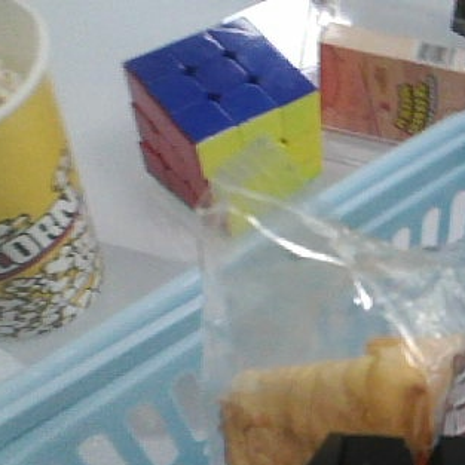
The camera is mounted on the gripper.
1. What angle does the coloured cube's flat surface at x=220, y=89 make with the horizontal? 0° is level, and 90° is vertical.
1°
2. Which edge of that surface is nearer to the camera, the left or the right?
the right edge
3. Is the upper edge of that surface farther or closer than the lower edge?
farther
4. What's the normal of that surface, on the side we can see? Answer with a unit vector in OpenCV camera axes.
x=-0.11, y=-0.63, z=-0.77
